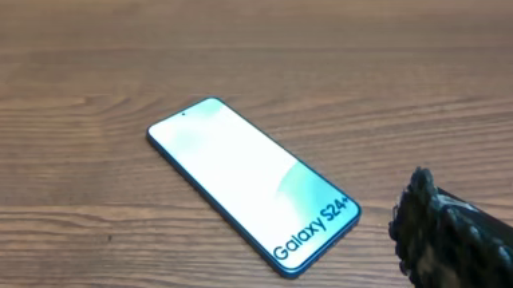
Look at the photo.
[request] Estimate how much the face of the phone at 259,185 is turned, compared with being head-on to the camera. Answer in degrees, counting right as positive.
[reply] 7
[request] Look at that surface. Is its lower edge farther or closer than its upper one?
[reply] Closer
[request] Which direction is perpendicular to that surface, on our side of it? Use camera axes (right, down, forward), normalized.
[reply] x=0.09, y=-0.72, z=-0.69
